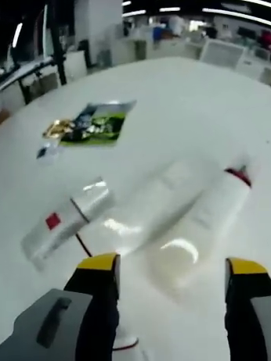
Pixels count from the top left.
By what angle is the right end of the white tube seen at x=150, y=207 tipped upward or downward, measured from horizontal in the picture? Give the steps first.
Ends: right x=211, y=159; left x=89, y=253
Result: Up by 38°.
